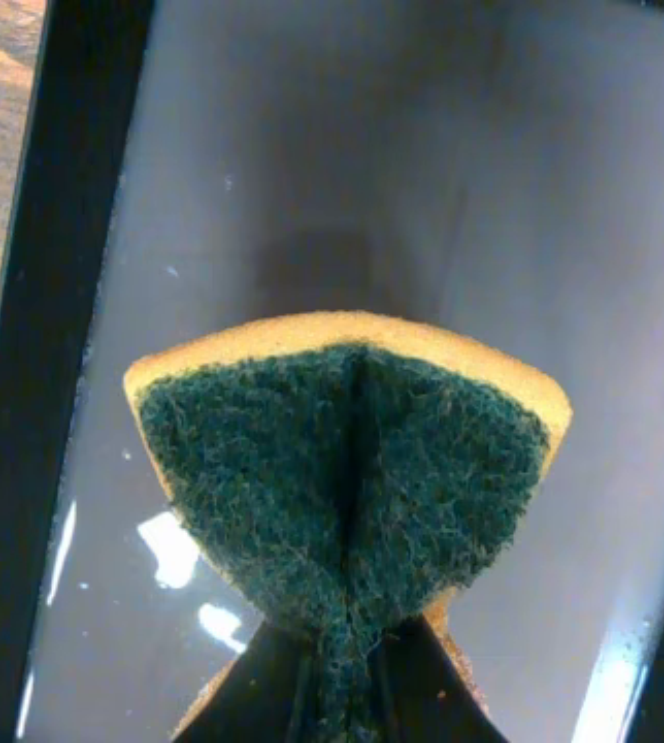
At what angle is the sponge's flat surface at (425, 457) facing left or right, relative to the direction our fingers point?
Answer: 3 degrees left.
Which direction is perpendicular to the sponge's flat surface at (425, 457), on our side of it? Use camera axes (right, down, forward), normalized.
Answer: x=-0.06, y=-0.15, z=-0.99
